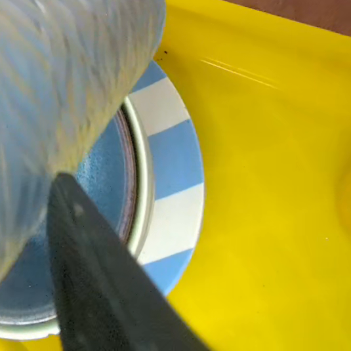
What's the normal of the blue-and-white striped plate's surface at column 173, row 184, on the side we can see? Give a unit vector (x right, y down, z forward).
x=-0.06, y=-0.09, z=-0.99

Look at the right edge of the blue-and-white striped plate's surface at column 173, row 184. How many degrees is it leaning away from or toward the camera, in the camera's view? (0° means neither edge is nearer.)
4° toward

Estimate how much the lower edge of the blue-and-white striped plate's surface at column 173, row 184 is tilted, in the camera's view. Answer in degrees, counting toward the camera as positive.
4

